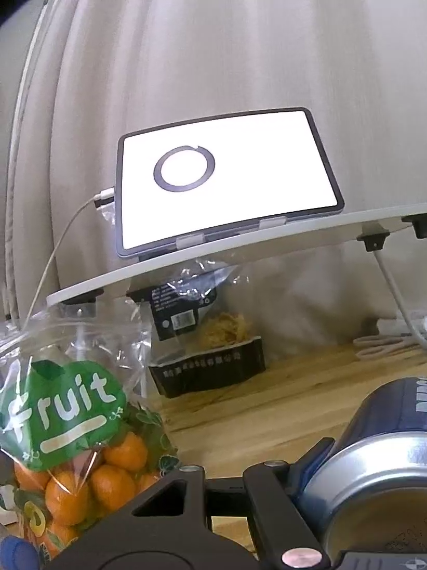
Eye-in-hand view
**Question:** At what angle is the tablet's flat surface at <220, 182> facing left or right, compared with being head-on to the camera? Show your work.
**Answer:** Normal (right, down, forward): x=-0.05, y=-0.44, z=-0.90
Result: left by 1 degree

